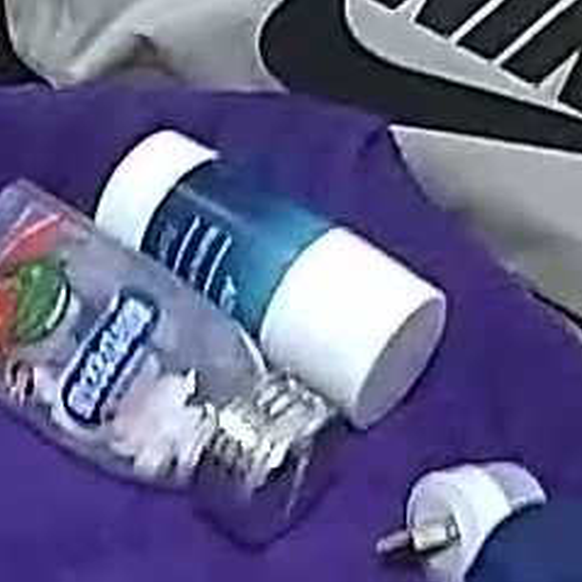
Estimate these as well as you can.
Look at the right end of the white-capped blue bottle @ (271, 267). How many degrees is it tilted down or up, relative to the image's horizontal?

37 degrees down

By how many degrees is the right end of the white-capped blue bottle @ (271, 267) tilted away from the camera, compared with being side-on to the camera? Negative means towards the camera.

-24

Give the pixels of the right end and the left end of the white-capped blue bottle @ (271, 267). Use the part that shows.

(416, 381) and (120, 159)

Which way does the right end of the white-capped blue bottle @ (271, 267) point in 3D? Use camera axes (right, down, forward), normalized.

[0.74, 0.56, -0.38]

